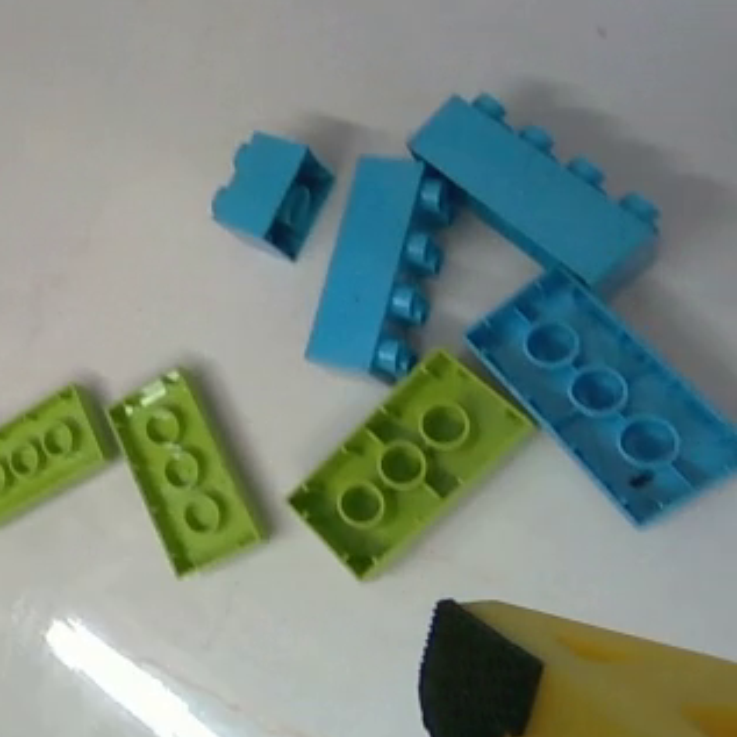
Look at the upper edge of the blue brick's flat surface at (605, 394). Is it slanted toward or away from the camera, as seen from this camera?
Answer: Away.
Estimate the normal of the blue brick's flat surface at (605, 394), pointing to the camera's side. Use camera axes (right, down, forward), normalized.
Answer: [-0.17, -0.18, -0.97]
